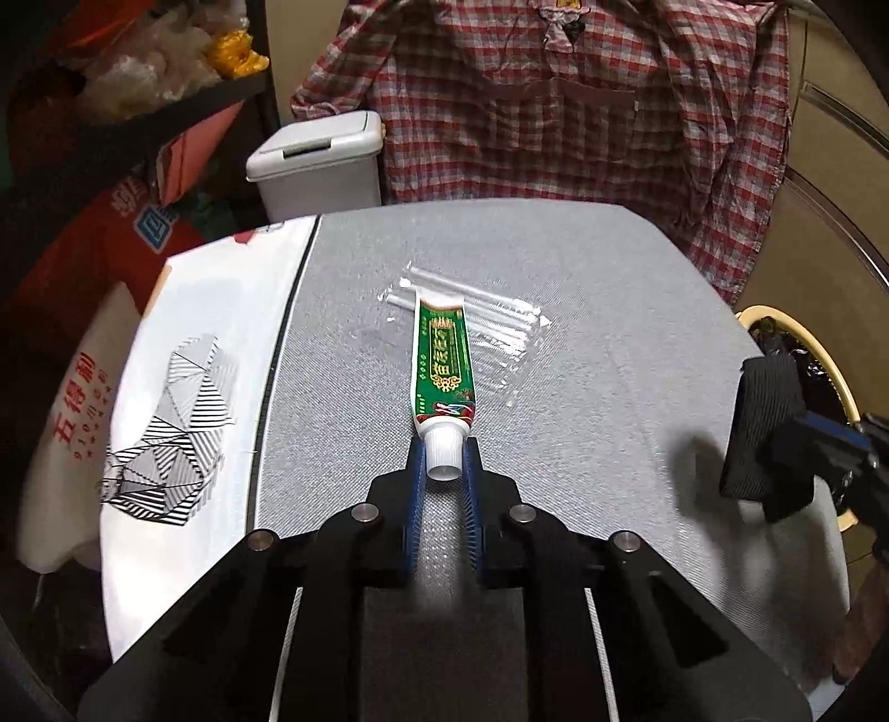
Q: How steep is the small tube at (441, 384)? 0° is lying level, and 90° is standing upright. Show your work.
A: Ends: lower (447, 480); upper (435, 288)
Axis, upper to lower (right, down, forward): x=0.05, y=0.69, z=-0.72
Up: x=0.02, y=-0.61, z=-0.79
Result: 8 degrees
